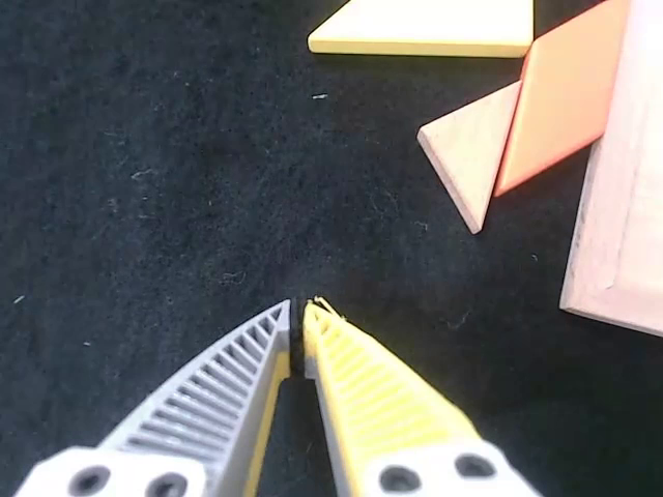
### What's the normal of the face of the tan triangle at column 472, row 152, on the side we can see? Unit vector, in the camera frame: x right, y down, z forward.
(-0.01, -0.15, -0.99)

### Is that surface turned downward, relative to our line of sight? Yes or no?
No.

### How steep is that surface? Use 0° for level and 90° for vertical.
2°.

